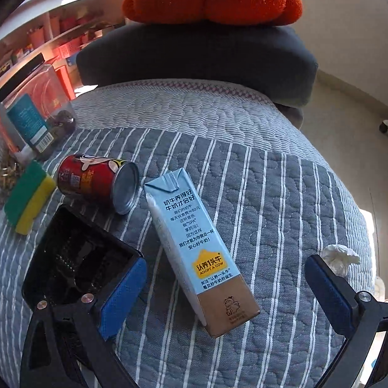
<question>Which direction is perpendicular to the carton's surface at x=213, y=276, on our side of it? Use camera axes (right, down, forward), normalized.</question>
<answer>x=-0.06, y=-0.49, z=-0.87</answer>
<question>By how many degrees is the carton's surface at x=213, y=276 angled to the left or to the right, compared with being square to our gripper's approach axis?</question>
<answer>Right by 6 degrees</answer>
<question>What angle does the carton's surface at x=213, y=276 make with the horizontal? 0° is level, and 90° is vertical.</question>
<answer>1 degree</answer>
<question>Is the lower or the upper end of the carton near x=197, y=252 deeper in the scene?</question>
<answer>Upper</answer>
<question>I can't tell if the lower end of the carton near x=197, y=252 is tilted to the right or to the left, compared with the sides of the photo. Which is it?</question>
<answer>Right</answer>
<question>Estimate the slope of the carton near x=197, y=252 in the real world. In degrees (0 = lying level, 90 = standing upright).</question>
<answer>2 degrees</answer>
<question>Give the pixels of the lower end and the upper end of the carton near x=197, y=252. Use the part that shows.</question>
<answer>x=237, y=327 and x=162, y=174</answer>
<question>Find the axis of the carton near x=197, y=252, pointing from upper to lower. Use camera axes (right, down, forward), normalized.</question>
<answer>x=0.39, y=0.77, z=-0.50</answer>
